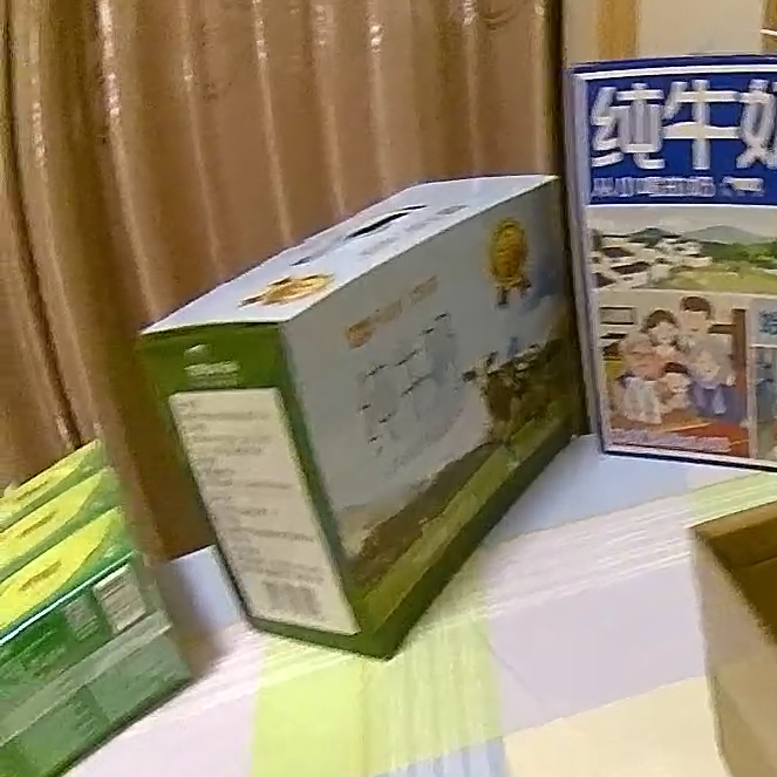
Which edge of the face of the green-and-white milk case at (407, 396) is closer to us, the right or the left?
Left
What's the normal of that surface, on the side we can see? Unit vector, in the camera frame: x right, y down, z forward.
x=0.77, y=0.03, z=-0.64
